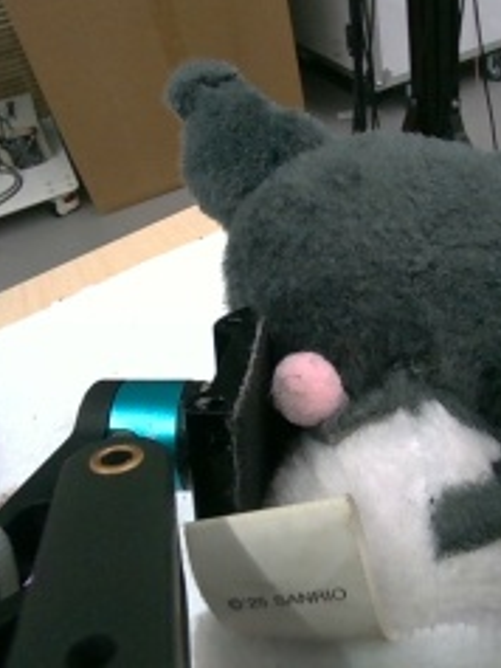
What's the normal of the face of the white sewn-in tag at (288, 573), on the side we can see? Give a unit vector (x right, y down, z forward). (-0.34, 0.26, -0.91)
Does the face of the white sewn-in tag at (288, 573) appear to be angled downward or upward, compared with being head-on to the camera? Downward.
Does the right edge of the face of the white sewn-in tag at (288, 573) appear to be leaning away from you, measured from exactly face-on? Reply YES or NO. NO
